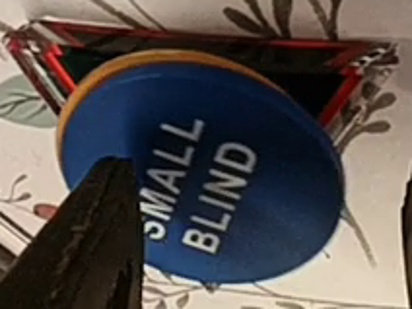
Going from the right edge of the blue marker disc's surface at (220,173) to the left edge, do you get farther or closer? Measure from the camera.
Farther.
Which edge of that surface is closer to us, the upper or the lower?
Upper.
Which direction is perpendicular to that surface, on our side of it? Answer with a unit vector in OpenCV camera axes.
(-0.19, 0.63, -0.75)
